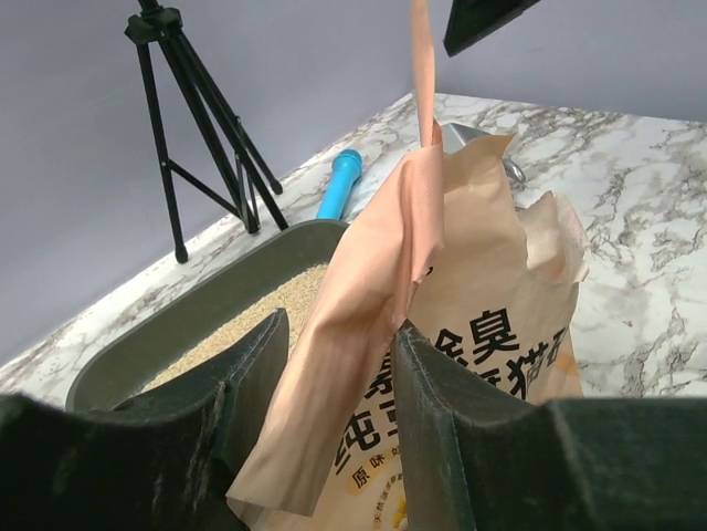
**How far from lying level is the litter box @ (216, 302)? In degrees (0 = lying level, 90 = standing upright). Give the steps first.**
Ends: right (340, 216); left (65, 407)
Axis, left to right (right, down, forward): x=0.75, y=-0.56, z=0.35
Up: x=-0.23, y=-0.73, z=-0.64
Result: 1 degree.

